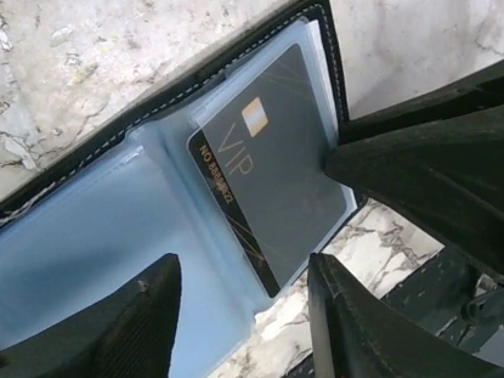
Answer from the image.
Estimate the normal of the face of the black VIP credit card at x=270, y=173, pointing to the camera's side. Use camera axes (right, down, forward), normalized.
x=0.66, y=0.31, z=-0.69
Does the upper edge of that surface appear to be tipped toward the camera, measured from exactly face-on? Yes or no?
yes
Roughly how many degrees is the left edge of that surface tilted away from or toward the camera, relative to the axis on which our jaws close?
42° toward
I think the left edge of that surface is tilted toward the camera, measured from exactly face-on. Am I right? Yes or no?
yes
